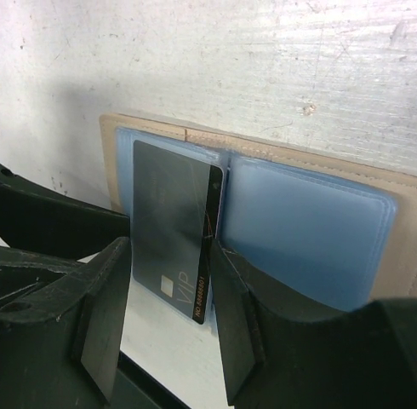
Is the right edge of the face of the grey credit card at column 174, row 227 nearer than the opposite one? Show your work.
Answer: Normal (right, down, forward): (-0.62, 0.25, -0.74)
Result: Yes
